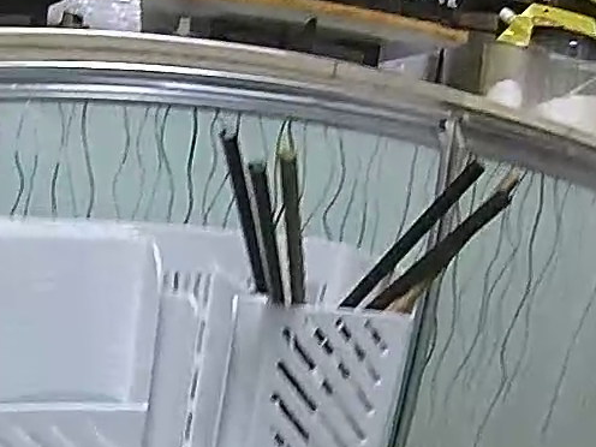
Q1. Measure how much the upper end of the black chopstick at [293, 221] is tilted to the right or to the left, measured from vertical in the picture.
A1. 4 degrees left

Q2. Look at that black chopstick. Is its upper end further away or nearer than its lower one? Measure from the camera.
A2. nearer

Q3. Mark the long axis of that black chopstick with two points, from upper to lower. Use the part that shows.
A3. [285, 138] and [298, 304]

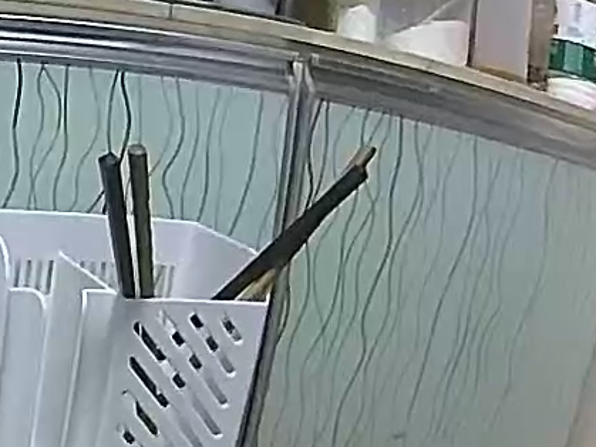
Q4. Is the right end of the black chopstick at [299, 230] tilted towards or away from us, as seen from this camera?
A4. towards

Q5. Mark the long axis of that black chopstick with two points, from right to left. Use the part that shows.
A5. [380, 153] and [217, 307]

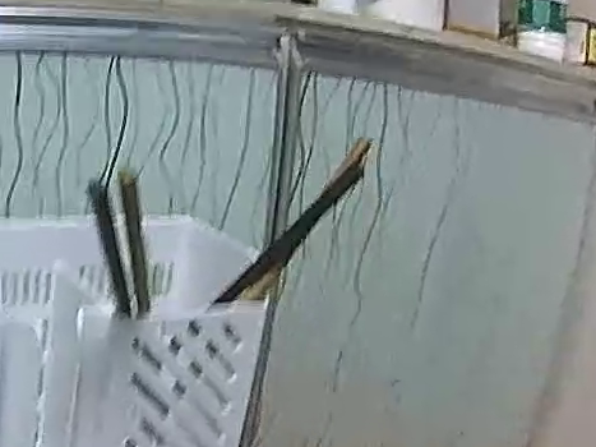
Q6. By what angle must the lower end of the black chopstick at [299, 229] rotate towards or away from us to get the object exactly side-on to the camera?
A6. turn it 4 degrees towards us

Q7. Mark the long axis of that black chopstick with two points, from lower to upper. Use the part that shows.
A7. [221, 310] and [375, 145]

